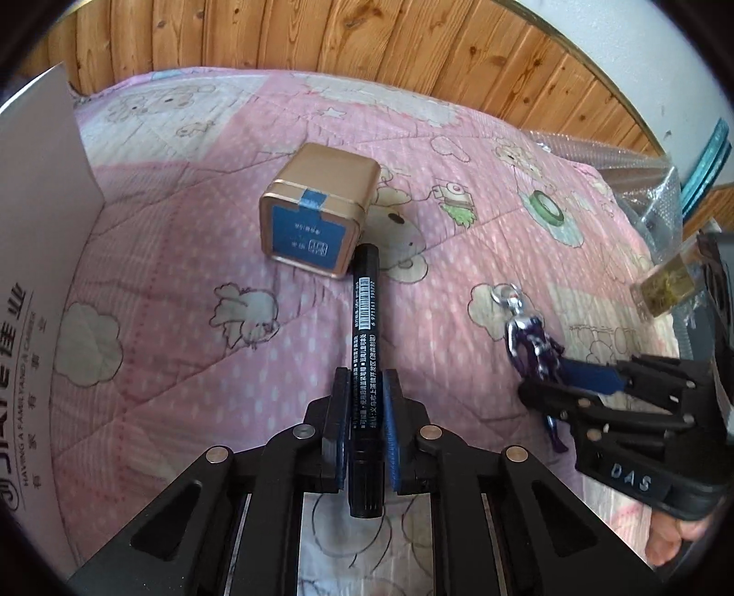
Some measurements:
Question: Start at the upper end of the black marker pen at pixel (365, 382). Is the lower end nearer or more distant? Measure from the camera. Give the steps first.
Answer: Ends: lower (366, 518); upper (364, 244)
Axis, upper to lower (right, down, forward): [0.01, 0.82, -0.57]
Result: nearer

